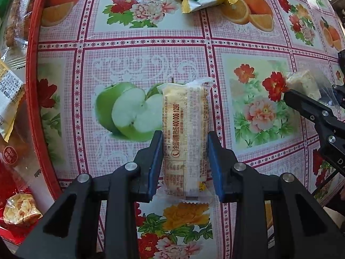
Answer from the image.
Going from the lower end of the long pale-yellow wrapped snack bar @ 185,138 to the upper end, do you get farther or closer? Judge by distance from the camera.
closer
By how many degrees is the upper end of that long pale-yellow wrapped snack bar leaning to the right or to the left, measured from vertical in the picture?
1 degree to the right
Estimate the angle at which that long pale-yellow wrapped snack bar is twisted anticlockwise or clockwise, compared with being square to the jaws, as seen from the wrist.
1 degree clockwise
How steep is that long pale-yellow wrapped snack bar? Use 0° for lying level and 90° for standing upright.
2 degrees
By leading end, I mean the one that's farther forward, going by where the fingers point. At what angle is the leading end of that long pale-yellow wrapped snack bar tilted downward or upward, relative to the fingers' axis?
66 degrees upward
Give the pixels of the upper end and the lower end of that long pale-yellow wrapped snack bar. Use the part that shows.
186,76 and 184,199
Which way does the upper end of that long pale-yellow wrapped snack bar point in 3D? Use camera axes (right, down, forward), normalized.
[0.02, -1.00, -0.08]
